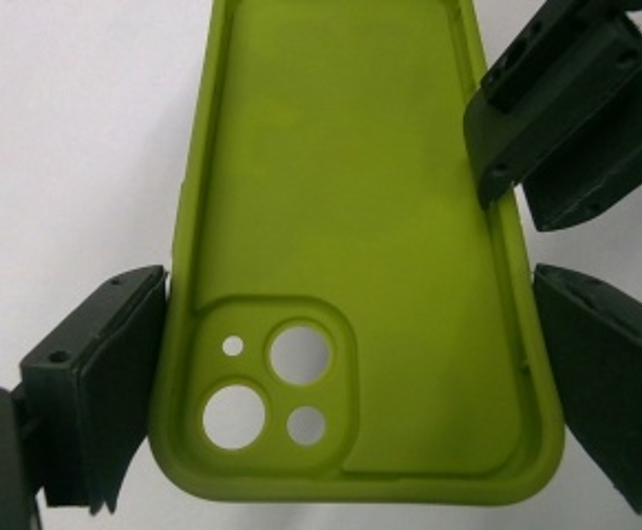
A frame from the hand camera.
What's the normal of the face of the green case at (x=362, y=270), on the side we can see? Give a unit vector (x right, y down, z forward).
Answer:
[0.02, -0.44, -0.90]
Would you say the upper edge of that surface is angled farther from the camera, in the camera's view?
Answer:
Yes
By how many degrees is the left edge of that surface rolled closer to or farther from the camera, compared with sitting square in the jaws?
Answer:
Farther from the camera by 2 deg
